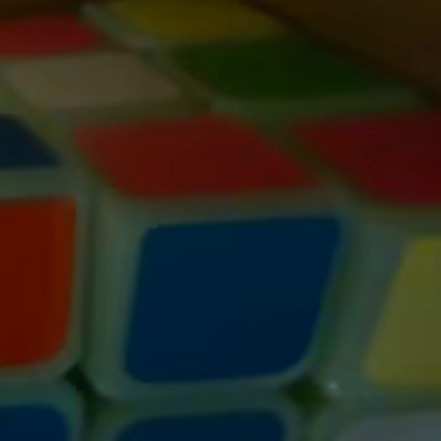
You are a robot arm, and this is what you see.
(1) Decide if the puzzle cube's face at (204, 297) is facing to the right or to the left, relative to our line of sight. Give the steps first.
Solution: Normal (right, down, forward): [0.40, 0.50, -0.77]
Result: right
